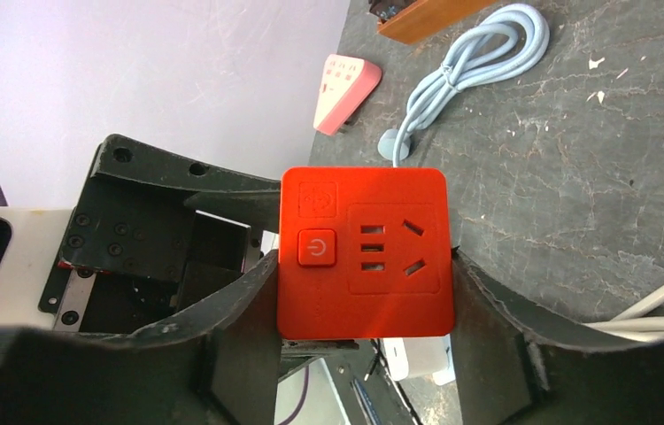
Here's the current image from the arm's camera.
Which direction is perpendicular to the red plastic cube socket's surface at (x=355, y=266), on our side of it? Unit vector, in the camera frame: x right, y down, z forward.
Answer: (-0.03, -0.27, -0.96)
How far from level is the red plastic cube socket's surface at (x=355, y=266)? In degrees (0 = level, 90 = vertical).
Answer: 64°
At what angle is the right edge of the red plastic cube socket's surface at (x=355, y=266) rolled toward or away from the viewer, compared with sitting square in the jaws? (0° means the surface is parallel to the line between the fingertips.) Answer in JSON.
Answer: {"direction": "away", "degrees": 4}
